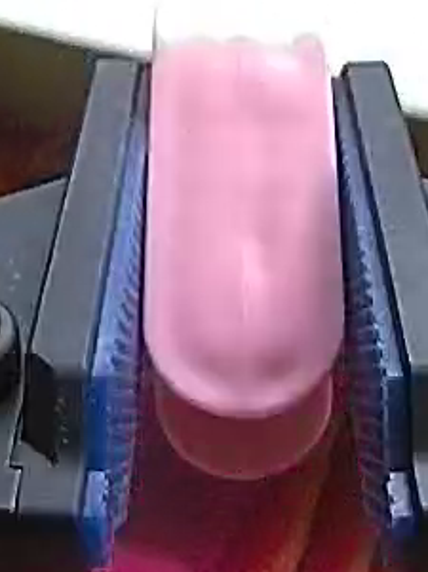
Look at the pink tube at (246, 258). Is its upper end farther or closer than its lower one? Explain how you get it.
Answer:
Ends: upper (240, 38); lower (251, 478)
Axis, lower to upper (right, down, forward): x=-0.01, y=-0.96, z=0.27
Result: farther
